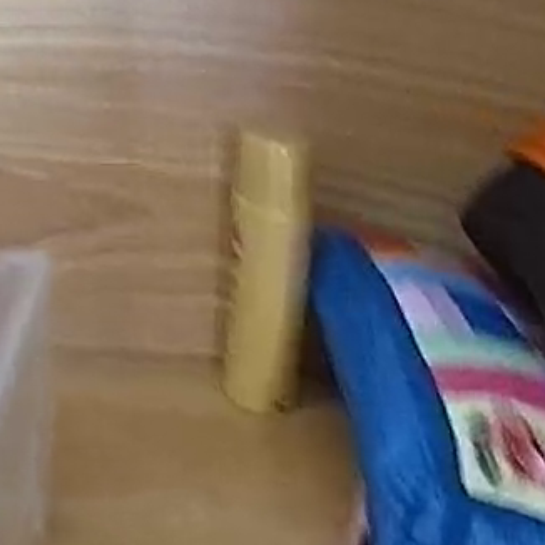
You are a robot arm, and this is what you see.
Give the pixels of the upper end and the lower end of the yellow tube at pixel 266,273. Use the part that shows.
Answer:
270,132 and 257,414
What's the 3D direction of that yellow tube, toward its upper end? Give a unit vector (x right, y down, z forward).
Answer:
(0.09, -0.95, -0.31)
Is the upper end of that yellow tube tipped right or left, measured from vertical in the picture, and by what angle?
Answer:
3° right.
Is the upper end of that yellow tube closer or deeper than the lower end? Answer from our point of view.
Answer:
Closer.
